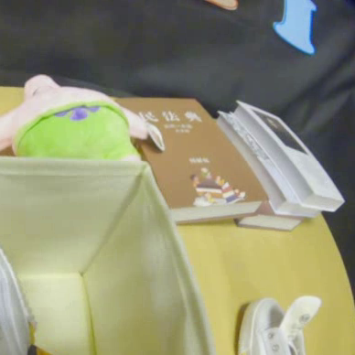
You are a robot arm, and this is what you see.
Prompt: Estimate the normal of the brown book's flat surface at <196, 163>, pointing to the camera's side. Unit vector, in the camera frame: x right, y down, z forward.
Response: x=0.28, y=-0.68, z=-0.68

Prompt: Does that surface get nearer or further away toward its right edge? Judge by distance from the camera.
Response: further away

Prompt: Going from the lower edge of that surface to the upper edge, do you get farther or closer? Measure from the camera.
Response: farther

